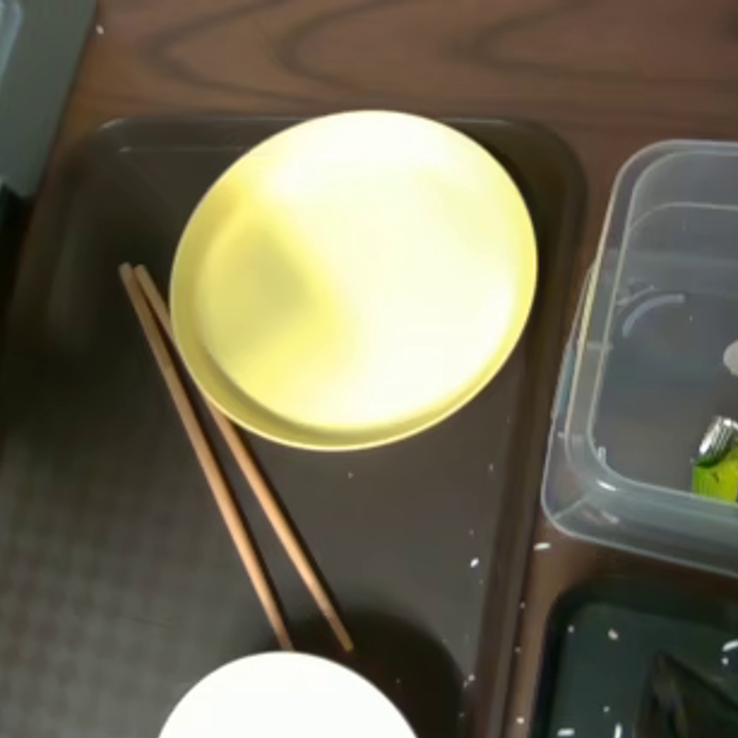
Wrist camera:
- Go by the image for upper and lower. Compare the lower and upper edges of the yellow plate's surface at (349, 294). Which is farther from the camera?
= Upper
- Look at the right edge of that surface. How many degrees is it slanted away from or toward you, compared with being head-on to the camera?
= 10 degrees toward
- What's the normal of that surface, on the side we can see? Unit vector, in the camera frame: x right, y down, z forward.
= [-0.13, -0.31, -0.94]
